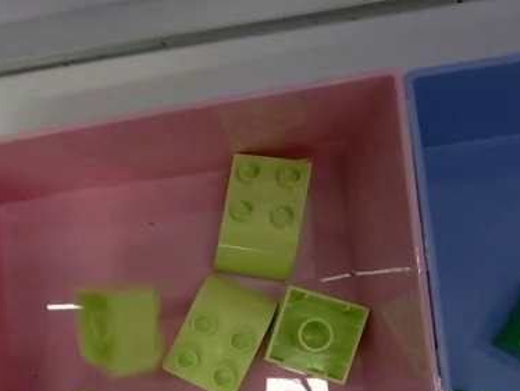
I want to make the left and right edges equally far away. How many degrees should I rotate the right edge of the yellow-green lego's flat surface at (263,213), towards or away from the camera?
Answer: turn it 7 degrees towards the camera
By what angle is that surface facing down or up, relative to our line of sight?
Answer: 12 degrees up
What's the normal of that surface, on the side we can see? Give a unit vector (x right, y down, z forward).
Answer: x=0.11, y=-0.24, z=-0.96
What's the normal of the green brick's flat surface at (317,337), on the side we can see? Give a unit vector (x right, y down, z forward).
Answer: x=0.05, y=-0.33, z=-0.94
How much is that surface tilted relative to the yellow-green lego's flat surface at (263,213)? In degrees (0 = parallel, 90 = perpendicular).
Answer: 6 degrees
